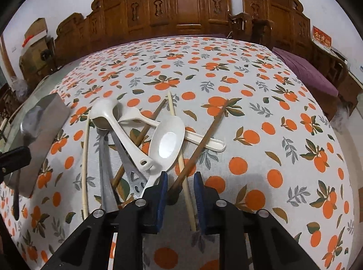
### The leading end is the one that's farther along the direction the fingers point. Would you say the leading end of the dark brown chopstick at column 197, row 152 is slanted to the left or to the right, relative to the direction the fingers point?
to the right

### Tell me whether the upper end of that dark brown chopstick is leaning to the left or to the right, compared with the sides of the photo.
to the right

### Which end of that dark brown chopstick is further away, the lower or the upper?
the upper end

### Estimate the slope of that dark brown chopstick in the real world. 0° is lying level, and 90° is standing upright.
0°

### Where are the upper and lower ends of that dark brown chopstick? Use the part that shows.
column 228, row 100 and column 165, row 202

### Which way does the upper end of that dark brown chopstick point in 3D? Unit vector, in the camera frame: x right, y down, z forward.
x=0.52, y=-0.70, z=0.49

